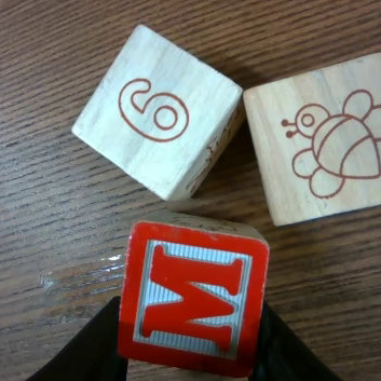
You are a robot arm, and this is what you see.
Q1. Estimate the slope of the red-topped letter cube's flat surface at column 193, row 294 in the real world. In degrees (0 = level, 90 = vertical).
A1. 6 deg

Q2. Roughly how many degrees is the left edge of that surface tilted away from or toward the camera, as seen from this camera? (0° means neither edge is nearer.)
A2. Away by 4 deg

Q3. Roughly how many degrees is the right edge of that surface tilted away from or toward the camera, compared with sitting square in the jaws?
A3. Toward by 5 deg

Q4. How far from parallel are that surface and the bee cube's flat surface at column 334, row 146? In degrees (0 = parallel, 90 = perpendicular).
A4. 6 deg

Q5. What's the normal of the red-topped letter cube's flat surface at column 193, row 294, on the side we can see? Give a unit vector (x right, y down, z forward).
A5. (-0.08, 0.00, -1.00)

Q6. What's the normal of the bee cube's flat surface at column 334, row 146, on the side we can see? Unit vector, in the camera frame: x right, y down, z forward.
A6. (-0.18, 0.00, -0.98)

